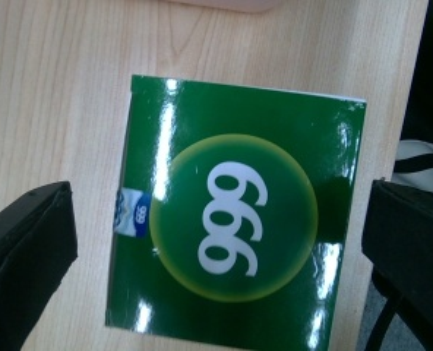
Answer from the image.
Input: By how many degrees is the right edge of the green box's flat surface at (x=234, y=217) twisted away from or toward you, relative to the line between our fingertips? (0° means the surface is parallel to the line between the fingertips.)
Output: Toward by 4°.
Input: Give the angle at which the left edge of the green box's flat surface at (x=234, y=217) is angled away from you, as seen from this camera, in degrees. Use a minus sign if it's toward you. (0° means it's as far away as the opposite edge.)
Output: -5
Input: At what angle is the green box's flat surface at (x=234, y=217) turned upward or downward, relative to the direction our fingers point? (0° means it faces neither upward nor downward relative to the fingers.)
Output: Up by 16°.
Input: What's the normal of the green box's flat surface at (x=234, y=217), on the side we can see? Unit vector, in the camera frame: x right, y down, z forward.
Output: [0.03, 0.05, -1.00]
